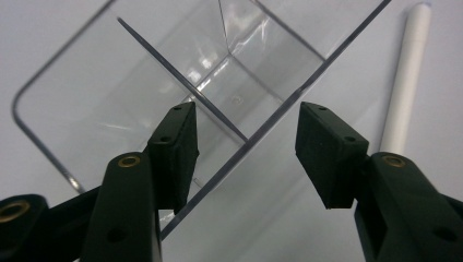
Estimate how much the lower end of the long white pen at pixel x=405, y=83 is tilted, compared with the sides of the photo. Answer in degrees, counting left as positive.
12
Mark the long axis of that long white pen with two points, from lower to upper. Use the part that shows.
x=391, y=153 and x=422, y=3
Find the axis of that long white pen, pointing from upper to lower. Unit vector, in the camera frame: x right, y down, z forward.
[-0.21, 0.98, -0.01]
